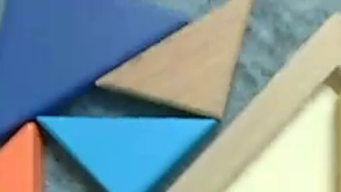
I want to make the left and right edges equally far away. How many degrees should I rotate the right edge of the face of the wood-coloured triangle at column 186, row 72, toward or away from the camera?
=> turn it away from the camera by 6°
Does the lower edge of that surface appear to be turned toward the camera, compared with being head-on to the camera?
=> yes
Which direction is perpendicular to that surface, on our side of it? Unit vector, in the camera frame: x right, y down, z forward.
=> [-0.13, -0.18, -0.97]
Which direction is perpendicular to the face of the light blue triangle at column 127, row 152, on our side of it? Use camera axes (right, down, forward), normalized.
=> [-0.09, -0.24, -0.97]
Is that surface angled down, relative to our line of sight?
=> no
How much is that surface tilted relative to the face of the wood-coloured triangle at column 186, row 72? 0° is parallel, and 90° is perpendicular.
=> 4°
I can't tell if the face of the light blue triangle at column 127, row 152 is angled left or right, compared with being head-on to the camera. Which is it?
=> left
